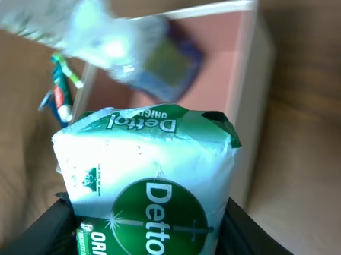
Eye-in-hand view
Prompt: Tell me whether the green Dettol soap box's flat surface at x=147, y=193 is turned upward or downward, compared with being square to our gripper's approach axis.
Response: Up.

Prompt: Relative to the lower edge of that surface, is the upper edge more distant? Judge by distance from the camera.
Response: No.

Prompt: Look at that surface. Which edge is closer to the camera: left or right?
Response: Right.

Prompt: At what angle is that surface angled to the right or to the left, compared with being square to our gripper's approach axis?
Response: 9 deg left.

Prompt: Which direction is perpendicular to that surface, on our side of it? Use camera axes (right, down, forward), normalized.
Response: [-0.07, 0.26, -0.96]

